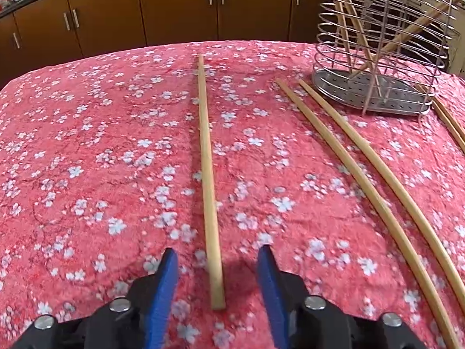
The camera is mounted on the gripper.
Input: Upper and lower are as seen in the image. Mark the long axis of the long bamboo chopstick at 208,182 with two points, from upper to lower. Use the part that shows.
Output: 200,54 and 217,310
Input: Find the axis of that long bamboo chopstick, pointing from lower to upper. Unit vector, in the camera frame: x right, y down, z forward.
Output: (-0.11, -0.75, 0.65)
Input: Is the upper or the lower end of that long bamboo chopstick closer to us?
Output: Lower
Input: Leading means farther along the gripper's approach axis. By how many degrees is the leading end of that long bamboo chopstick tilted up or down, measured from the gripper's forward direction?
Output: 37° up
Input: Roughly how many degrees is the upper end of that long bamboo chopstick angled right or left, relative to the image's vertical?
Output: 4° left
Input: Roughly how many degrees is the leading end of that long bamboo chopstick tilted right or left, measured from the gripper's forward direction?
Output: 5° left
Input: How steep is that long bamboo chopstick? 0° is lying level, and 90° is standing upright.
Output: 0°
